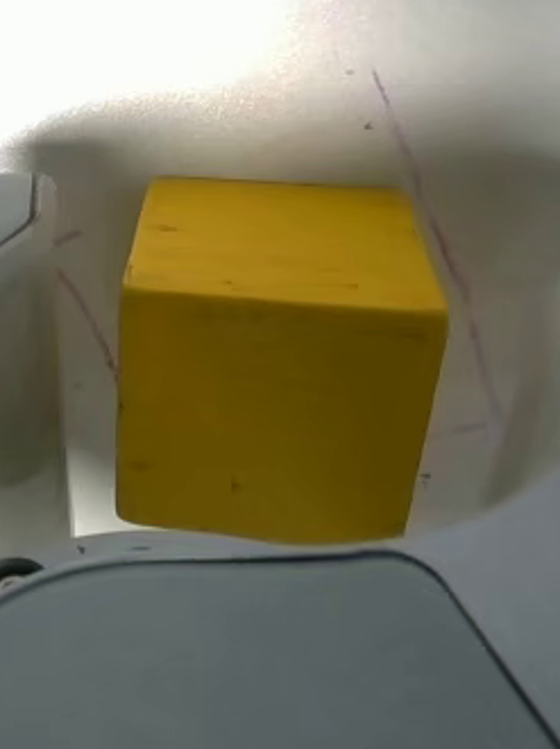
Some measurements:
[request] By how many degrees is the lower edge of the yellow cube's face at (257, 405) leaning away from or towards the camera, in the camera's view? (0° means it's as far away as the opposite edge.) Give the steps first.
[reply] Normal (right, down, forward): x=0.03, y=0.50, z=-0.87
Result: 32° away from the camera.
